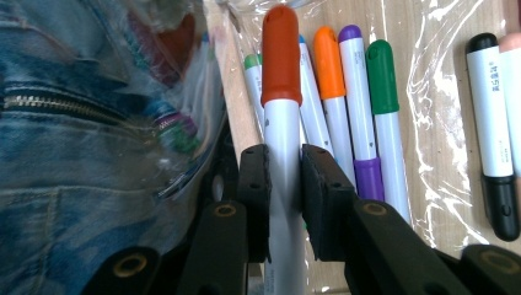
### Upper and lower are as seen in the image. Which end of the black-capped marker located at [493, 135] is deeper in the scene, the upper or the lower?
lower

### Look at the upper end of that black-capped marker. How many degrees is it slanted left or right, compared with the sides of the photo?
left by 7°

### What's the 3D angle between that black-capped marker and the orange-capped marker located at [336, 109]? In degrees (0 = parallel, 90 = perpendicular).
1°

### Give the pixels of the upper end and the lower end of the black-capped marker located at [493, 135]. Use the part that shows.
[481, 33] and [506, 240]

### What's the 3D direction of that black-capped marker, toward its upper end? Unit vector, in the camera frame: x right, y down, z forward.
(-0.22, -0.97, -0.12)

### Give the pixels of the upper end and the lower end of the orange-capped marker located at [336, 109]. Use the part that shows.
[321, 26] and [349, 188]

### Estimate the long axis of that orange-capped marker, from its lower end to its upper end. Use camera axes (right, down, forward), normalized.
(-0.20, -0.97, -0.12)

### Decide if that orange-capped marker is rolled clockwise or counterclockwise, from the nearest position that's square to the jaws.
counterclockwise

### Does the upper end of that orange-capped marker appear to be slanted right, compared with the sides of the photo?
no

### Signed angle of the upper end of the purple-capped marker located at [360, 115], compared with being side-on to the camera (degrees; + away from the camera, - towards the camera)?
-2

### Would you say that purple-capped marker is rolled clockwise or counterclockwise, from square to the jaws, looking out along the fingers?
counterclockwise

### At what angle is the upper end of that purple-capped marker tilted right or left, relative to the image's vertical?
left by 8°

